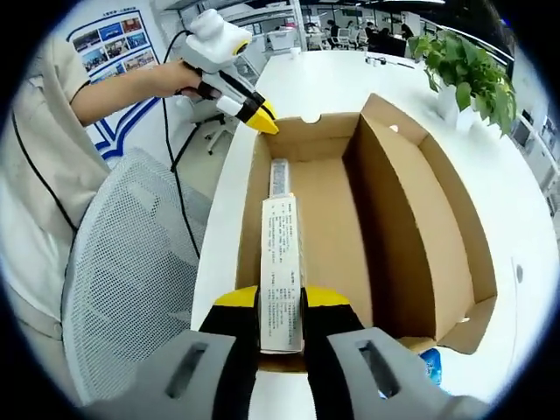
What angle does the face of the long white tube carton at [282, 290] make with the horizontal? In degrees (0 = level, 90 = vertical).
2 degrees
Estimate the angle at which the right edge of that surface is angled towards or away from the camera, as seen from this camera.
Towards by 11 degrees
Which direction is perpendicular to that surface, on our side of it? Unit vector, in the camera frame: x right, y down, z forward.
x=-0.20, y=-0.51, z=-0.84
